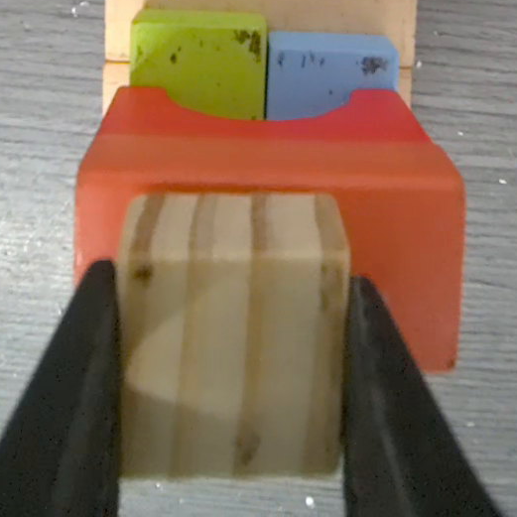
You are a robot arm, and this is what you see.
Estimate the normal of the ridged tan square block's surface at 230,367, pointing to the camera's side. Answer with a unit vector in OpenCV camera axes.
(0.03, 0.40, -0.92)

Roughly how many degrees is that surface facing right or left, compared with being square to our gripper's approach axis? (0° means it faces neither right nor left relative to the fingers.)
right by 1 degree

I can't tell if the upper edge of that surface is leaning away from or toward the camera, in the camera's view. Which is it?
toward the camera

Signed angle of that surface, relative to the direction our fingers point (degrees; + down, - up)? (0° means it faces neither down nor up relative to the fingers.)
-28

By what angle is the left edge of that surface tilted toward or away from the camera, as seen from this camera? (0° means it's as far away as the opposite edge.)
0 degrees

